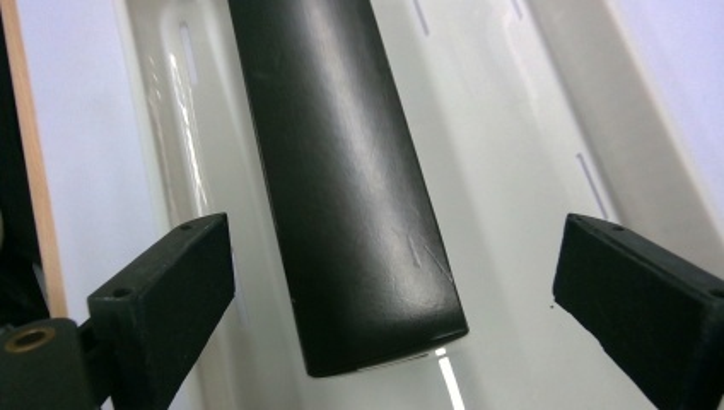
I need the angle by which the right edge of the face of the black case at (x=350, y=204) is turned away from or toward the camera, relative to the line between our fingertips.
0°

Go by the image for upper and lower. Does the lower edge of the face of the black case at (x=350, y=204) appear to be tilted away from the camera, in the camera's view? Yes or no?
no

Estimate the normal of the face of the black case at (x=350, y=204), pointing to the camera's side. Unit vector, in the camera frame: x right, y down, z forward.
(0.00, -0.18, -0.98)

